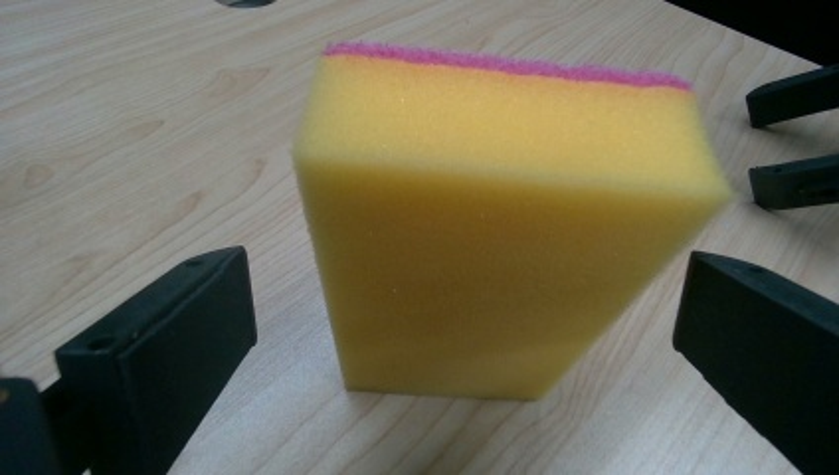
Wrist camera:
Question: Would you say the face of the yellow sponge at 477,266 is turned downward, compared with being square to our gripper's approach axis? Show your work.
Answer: Normal (right, down, forward): x=-0.05, y=0.79, z=-0.61
Fingers: x=0.00, y=-0.30, z=0.95
Result: Yes.

